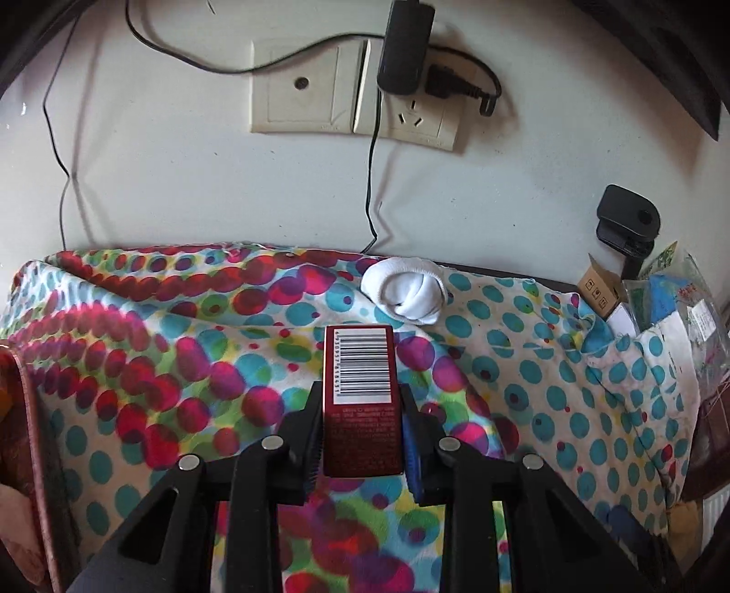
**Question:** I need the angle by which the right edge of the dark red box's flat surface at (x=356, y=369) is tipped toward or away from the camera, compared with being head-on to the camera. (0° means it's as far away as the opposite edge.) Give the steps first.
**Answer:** Normal (right, down, forward): [-0.03, -0.64, -0.77]
Result: 3° toward the camera

